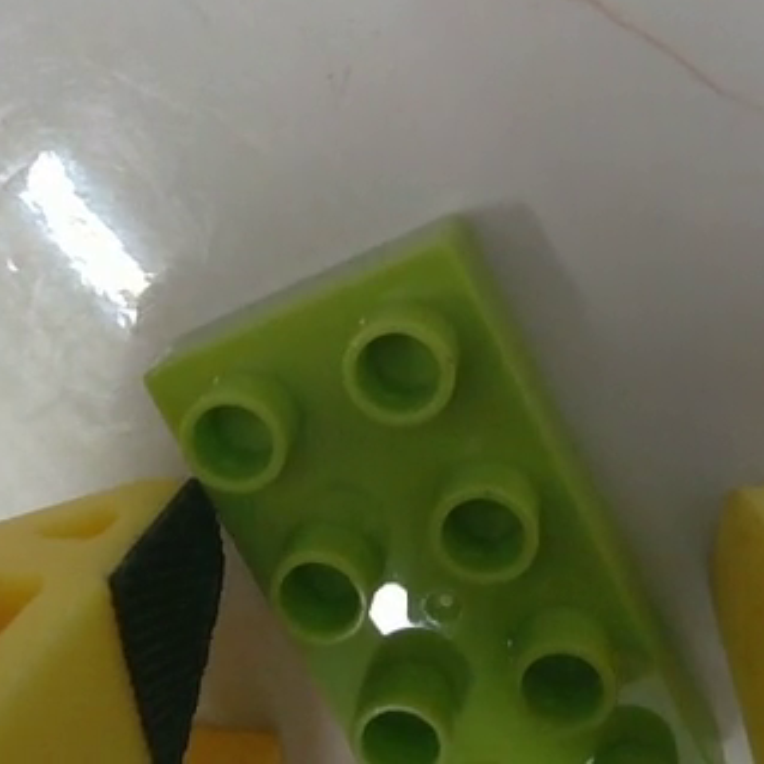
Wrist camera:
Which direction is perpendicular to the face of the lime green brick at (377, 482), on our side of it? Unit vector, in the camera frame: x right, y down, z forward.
(-0.14, 0.42, -0.90)
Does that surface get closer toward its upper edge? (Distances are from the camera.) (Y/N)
Y
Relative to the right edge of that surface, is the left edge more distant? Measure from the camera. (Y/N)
Y
